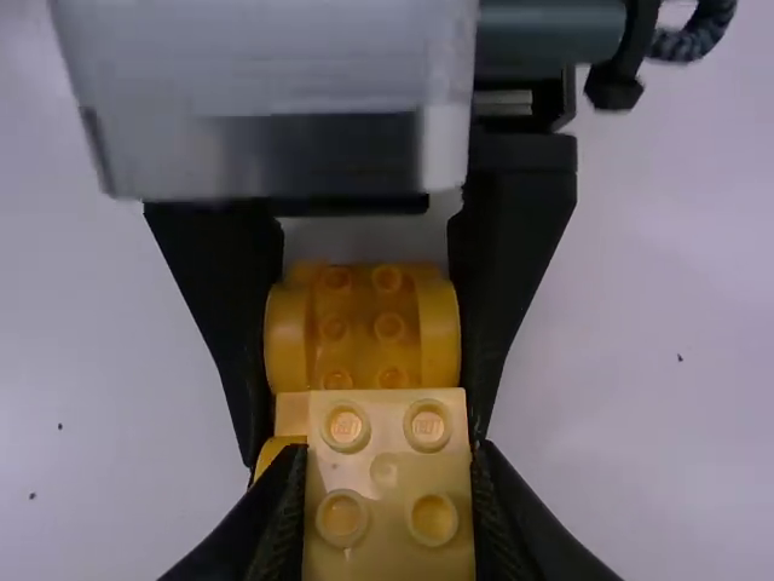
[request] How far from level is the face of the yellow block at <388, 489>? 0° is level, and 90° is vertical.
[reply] 2 degrees
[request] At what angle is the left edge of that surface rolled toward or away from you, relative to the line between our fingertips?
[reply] Toward by 3 degrees
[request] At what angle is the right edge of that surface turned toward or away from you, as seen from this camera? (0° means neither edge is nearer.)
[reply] Away by 2 degrees
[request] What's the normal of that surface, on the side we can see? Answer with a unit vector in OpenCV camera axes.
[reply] [0.03, -0.42, -0.91]
